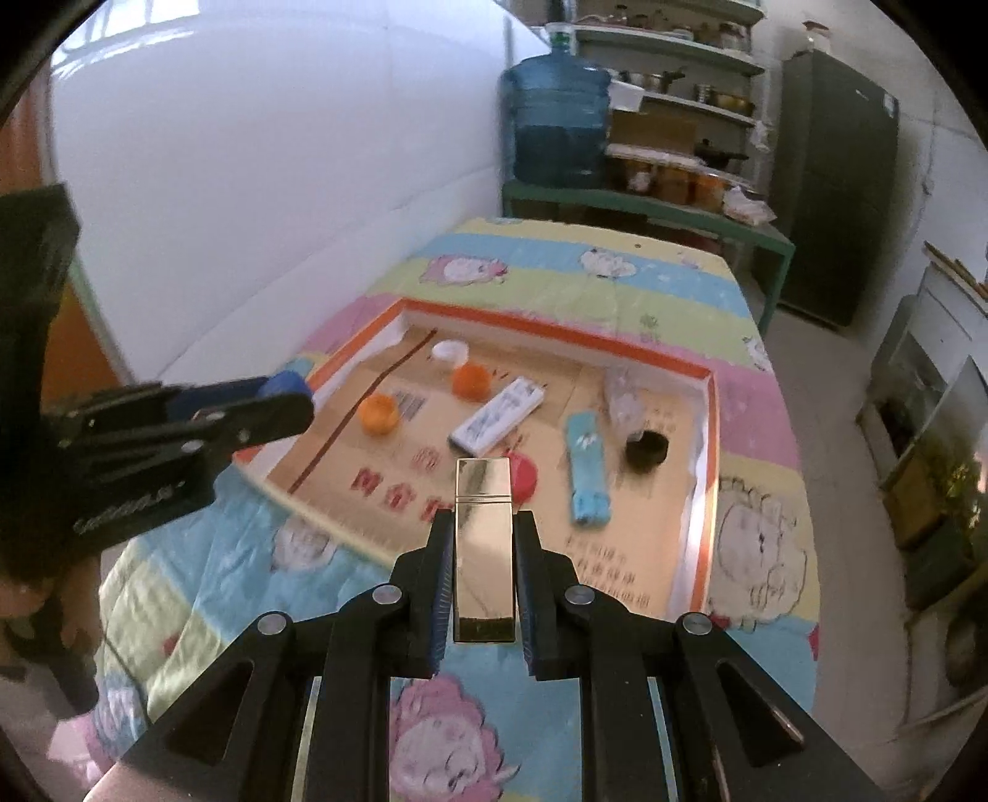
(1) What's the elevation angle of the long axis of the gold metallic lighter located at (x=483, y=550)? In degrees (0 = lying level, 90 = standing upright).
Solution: 11 degrees.
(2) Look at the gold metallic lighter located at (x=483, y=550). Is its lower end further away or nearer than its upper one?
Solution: Nearer.
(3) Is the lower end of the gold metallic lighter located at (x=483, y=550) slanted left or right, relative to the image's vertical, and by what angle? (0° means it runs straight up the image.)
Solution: Right by 1 degree.
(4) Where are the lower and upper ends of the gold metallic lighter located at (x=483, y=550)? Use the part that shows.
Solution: (x=485, y=642) and (x=481, y=458)
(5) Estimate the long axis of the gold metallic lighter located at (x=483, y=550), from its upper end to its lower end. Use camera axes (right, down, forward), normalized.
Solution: x=0.04, y=0.81, z=-0.59
